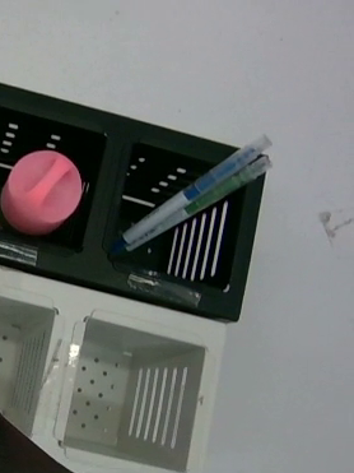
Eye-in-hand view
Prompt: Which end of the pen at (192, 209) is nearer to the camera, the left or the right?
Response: Right

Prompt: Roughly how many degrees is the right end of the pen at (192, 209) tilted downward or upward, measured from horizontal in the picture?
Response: Up by 32 deg

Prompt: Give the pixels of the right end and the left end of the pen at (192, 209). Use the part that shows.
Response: (270, 161) and (124, 251)

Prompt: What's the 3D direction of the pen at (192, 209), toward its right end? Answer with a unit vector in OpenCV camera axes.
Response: (0.82, -0.50, -0.29)

